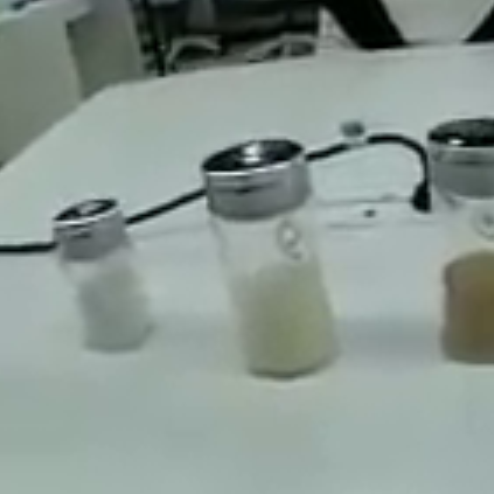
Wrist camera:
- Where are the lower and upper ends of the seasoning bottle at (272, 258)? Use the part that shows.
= (295, 375) and (248, 141)
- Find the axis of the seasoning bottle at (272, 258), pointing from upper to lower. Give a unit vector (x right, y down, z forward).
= [0.19, 0.89, 0.40]
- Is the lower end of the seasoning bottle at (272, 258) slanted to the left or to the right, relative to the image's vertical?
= to the right
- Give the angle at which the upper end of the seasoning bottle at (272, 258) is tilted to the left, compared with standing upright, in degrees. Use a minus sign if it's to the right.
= 0
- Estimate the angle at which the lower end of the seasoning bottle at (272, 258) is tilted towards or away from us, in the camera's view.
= 26° away from us
